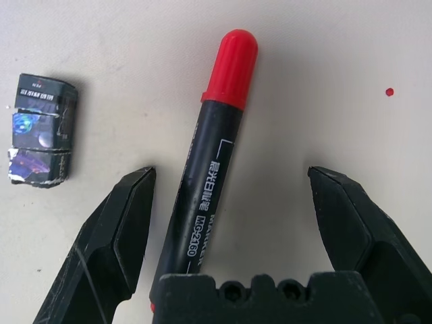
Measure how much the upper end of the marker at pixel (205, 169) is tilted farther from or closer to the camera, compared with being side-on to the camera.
4 deg closer

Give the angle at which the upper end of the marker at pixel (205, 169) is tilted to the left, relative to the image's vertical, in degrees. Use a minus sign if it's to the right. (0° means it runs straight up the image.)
-16

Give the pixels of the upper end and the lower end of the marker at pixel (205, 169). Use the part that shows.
(244, 30) and (165, 313)

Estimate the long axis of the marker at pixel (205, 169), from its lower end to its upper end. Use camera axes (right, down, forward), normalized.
(0.27, -0.96, -0.01)

